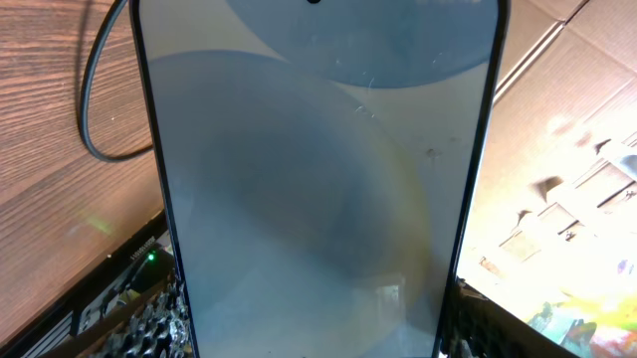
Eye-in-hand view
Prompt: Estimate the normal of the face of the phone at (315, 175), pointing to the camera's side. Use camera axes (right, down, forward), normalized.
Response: x=-0.05, y=0.34, z=-0.94

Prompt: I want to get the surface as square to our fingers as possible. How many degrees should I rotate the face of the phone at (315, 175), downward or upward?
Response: turn it 6 degrees downward

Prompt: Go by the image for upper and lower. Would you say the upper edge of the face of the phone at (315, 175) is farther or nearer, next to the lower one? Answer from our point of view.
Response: nearer

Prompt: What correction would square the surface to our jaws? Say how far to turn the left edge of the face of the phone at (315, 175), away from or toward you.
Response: turn it 2 degrees toward me

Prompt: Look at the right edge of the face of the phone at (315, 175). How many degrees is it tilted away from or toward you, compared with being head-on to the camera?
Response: 4 degrees toward me

